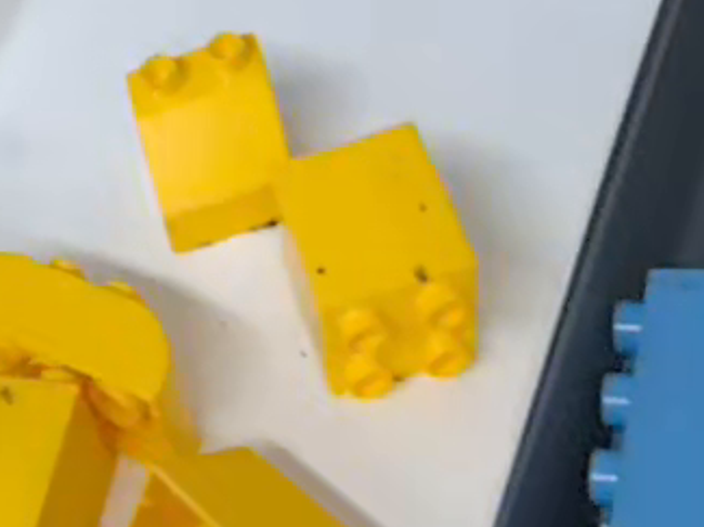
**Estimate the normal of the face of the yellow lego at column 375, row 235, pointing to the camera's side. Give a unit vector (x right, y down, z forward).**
(-0.11, -0.59, -0.80)

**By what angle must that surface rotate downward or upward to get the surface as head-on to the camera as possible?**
Turn it 38 deg downward.

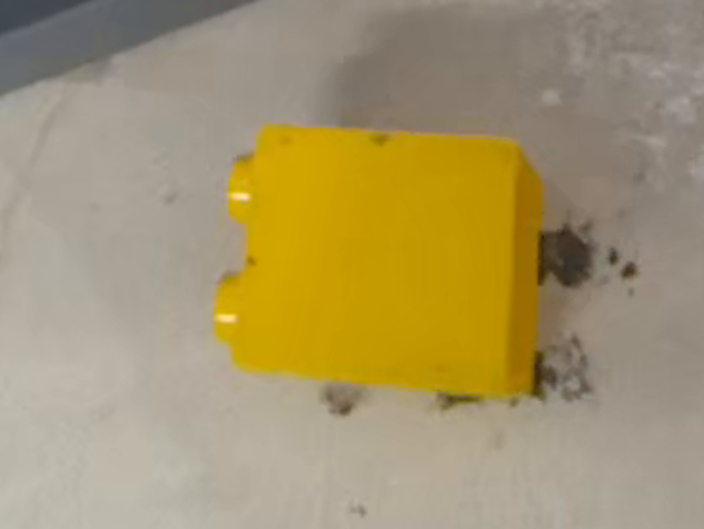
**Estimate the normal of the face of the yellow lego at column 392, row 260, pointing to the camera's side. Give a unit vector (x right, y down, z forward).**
(-0.23, -0.07, -0.97)

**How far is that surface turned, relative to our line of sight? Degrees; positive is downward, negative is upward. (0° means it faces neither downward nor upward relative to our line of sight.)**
-4

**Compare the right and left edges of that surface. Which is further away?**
The left edge.

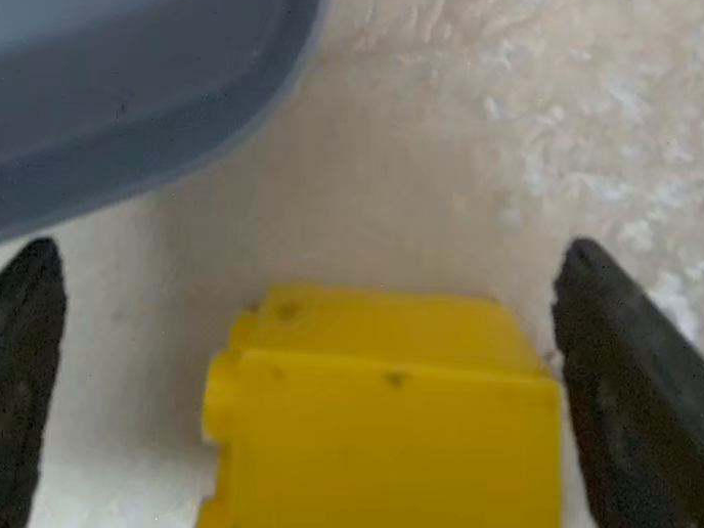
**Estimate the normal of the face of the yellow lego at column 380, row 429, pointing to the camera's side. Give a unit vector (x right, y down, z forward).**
(0.00, 0.20, -0.98)

